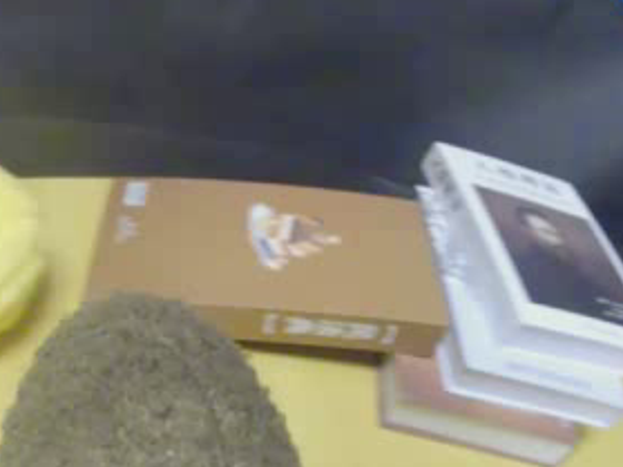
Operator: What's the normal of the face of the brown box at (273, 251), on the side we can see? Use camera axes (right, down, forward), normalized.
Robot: (0.21, -0.78, -0.59)
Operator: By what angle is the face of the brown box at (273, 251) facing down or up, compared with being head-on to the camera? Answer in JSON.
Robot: {"direction": "up", "degrees": 51}
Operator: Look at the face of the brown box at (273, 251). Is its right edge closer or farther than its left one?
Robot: farther
